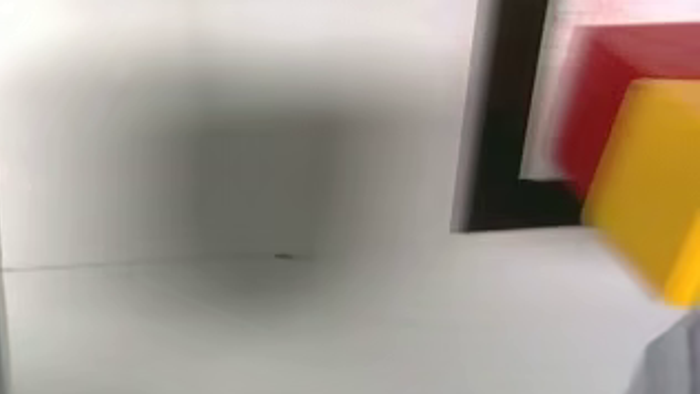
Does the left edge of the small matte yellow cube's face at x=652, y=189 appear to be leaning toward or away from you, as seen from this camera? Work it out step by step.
Normal (right, down, forward): x=-0.98, y=0.00, z=-0.20
Result: Away
